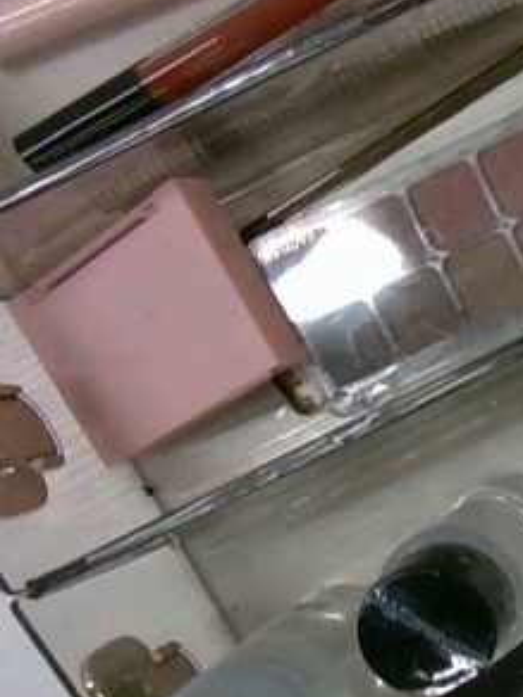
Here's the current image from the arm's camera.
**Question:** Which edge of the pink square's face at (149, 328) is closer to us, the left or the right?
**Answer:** Right.

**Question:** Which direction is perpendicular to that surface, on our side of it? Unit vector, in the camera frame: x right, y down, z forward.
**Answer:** (-0.62, 0.17, -0.77)

